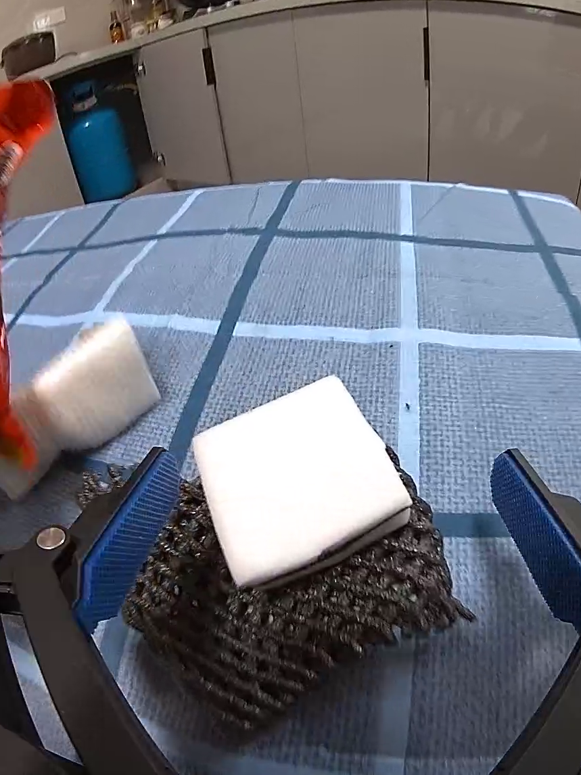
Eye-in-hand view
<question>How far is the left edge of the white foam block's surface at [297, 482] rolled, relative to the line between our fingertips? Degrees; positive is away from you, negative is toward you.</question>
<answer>4</answer>
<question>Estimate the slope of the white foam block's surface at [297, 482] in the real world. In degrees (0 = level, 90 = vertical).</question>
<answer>3 deg</answer>
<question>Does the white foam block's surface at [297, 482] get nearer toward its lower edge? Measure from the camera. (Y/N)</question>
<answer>Y</answer>
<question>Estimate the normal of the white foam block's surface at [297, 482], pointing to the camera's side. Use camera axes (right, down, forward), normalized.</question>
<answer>(-0.15, -0.60, -0.79)</answer>
